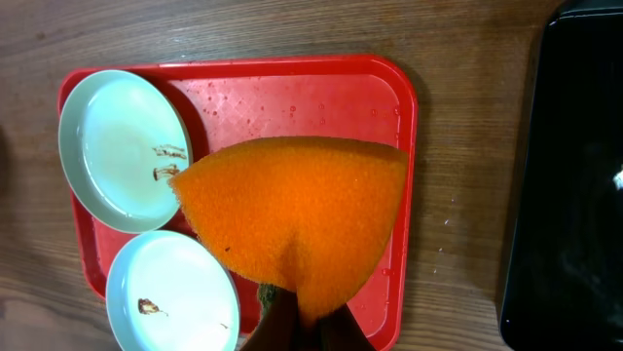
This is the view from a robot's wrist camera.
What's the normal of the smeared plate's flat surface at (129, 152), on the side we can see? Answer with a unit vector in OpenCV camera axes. x=-0.27, y=0.20, z=-0.94
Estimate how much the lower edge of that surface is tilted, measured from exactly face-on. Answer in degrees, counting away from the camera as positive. 12
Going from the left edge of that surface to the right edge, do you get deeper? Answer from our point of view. no
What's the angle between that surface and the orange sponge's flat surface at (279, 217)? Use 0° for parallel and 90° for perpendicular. 12 degrees
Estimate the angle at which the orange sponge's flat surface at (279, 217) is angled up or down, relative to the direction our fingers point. up by 24 degrees
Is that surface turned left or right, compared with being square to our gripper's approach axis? left
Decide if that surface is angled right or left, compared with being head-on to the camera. left
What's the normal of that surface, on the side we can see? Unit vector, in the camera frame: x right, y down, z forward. x=-0.17, y=0.01, z=-0.99
